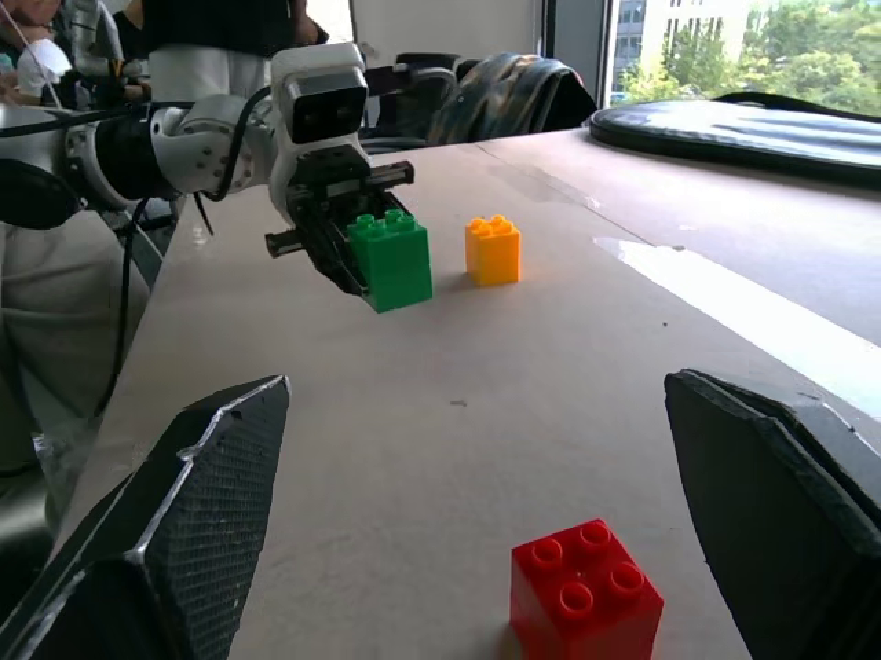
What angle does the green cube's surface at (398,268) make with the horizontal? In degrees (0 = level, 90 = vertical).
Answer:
87°.
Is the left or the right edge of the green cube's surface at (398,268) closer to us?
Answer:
The left edge.
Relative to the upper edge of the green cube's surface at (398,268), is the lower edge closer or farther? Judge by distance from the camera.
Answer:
Farther.
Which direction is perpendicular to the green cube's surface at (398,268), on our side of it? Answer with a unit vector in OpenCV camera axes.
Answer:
[0.29, 0.42, -0.86]
